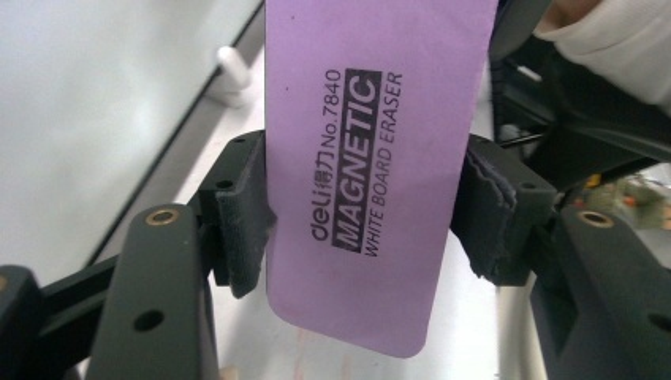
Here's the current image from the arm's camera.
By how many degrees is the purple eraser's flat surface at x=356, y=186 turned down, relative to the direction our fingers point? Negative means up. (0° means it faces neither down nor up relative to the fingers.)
0
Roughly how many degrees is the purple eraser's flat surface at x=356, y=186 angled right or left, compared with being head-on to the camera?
Left by 12°.
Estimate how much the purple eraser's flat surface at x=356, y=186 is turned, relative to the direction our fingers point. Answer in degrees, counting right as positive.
-15
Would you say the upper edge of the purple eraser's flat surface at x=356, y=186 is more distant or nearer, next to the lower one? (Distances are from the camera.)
Nearer.
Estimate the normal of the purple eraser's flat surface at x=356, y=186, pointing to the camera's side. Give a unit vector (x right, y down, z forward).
[-0.26, 0.29, -0.92]
